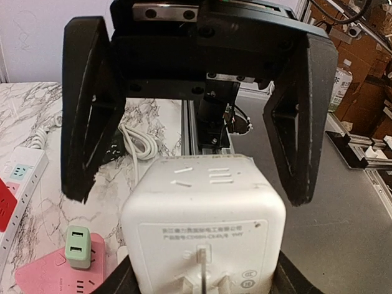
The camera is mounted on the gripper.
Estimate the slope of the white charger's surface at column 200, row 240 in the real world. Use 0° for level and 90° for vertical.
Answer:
58°
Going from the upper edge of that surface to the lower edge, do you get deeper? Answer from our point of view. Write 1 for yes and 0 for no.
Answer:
1
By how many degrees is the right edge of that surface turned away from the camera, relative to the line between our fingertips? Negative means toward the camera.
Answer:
2
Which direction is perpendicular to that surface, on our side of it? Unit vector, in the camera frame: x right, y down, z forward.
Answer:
(-0.01, 0.18, -0.98)
